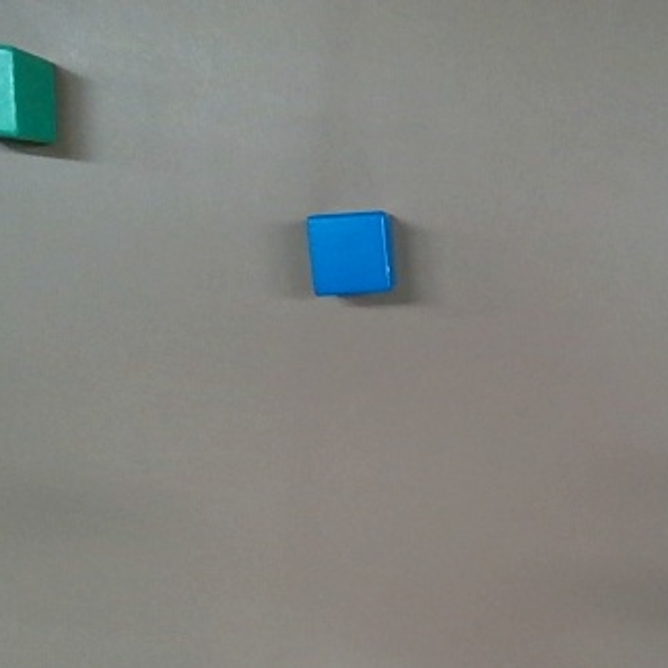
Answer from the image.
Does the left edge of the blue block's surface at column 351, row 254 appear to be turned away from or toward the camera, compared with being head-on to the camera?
away from the camera
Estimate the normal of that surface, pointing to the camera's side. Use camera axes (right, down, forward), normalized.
(-0.23, 0.19, -0.95)
